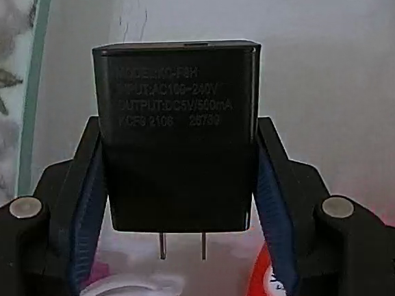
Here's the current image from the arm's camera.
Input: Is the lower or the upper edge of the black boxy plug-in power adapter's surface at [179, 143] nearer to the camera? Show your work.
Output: Normal (right, down, forward): x=0.04, y=0.35, z=-0.93
Result: Upper
